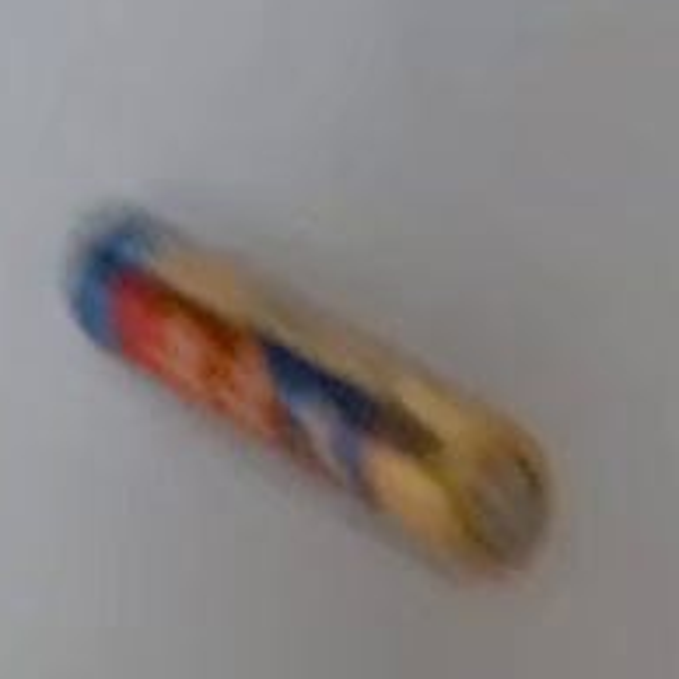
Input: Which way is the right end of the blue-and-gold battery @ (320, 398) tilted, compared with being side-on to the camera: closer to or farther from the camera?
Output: closer
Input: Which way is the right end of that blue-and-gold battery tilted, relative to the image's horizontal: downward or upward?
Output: down
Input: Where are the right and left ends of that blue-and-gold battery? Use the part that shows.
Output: (543, 535) and (75, 248)
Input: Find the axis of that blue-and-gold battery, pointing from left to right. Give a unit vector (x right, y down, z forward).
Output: [0.65, 0.32, -0.69]
